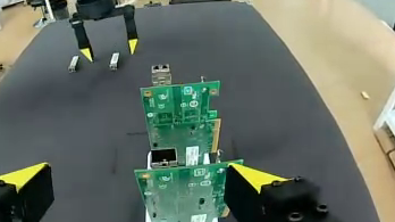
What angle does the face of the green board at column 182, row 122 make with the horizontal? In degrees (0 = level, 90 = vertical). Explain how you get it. Normal (right, down, forward): x=0.16, y=0.69, z=-0.71
Up: x=0.01, y=-0.70, z=-0.72
Result: 88°
